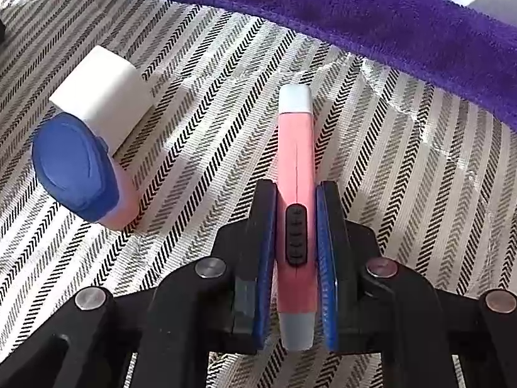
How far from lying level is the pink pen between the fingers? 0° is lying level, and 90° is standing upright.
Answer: 4°.
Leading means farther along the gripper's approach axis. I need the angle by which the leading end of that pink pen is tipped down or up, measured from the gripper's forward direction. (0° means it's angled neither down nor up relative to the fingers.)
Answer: 45° up.
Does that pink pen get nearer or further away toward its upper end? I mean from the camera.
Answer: Further away.
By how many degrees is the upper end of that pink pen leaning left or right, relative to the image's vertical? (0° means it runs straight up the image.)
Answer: 0°.
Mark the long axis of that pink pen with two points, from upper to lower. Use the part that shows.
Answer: (296, 85) and (296, 350)
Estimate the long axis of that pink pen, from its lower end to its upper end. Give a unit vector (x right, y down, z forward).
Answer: x=0.04, y=-0.96, z=0.27
